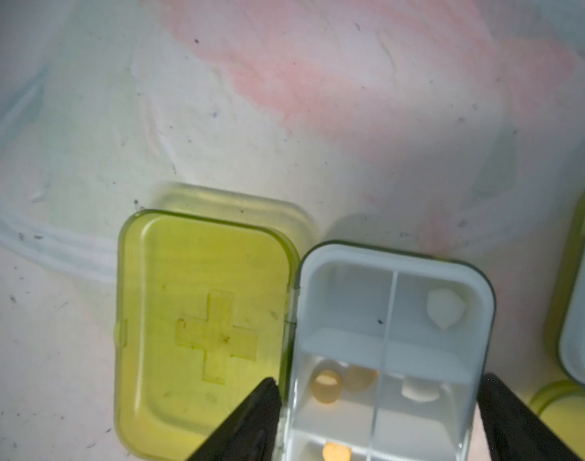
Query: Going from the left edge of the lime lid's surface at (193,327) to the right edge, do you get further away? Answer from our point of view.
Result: No
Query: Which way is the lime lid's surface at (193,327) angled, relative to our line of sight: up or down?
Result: Down
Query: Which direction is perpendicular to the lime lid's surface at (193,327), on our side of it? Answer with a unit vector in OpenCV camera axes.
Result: x=-0.40, y=0.08, z=-0.91
